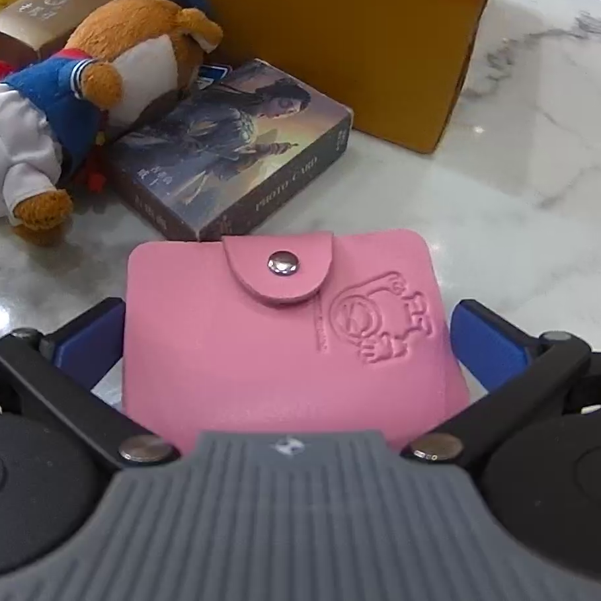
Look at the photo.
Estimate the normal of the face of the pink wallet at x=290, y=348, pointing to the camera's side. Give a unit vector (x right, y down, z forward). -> [0.07, -0.39, -0.92]
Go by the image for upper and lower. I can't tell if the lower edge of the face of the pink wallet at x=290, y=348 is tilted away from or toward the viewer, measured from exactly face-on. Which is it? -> toward the viewer
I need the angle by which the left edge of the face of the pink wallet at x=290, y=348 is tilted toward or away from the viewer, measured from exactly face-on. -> 3 degrees toward the viewer
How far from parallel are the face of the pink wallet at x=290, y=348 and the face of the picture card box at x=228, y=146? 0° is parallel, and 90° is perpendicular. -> 4 degrees
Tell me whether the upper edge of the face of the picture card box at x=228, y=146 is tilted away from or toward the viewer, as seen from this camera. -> away from the viewer
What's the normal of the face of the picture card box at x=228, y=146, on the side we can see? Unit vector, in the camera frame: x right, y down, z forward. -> [0.08, -0.46, -0.89]
